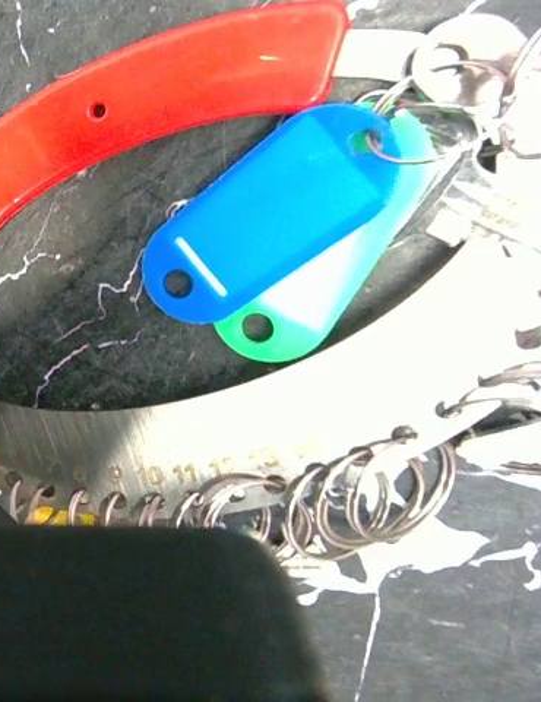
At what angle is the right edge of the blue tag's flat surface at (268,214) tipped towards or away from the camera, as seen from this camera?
Towards the camera by 2 deg.

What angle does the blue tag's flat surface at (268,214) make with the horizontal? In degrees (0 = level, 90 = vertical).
8 deg.

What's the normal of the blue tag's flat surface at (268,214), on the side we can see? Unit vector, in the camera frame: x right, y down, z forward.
(-0.04, 0.22, -0.97)

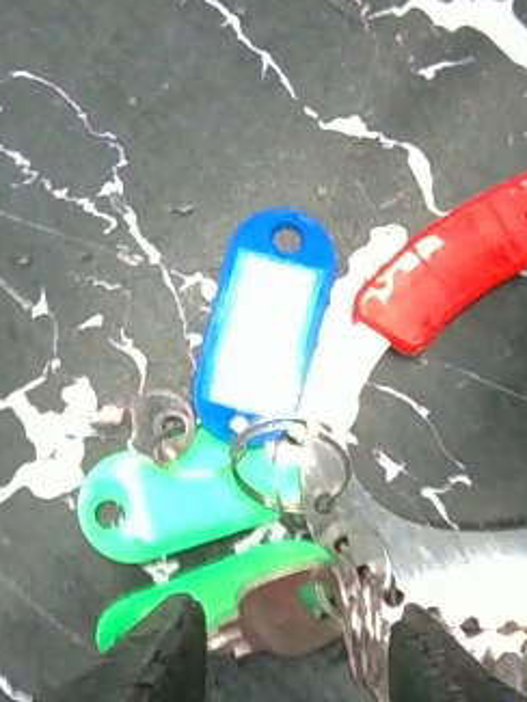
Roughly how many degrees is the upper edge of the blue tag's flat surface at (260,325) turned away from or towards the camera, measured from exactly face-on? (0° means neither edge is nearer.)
Away from the camera by 14 deg.

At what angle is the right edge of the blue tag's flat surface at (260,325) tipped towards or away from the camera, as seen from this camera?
Away from the camera by 2 deg.

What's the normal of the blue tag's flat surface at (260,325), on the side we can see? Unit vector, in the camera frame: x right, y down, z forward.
(0.03, -0.22, -0.97)

